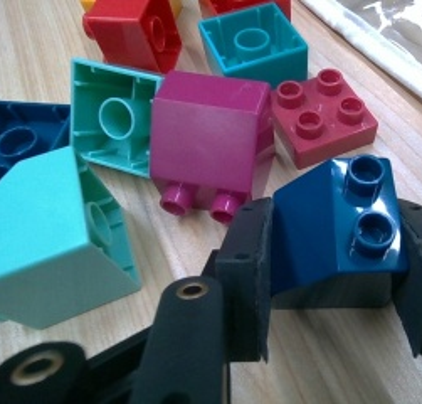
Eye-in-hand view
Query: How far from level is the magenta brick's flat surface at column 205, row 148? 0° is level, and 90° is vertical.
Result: 46 degrees.
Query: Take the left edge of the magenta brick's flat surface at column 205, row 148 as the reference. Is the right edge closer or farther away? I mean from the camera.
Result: Closer.
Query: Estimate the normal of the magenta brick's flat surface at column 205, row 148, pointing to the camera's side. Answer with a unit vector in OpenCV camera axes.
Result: (-0.36, 0.25, -0.90)
